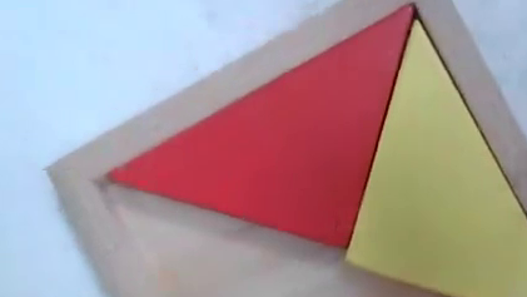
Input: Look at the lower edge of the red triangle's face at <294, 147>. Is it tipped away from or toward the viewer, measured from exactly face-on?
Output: Toward
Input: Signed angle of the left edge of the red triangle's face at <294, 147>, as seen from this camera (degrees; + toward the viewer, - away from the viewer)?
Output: -9
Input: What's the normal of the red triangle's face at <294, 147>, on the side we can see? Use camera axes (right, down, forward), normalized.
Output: (-0.21, -0.21, -0.96)
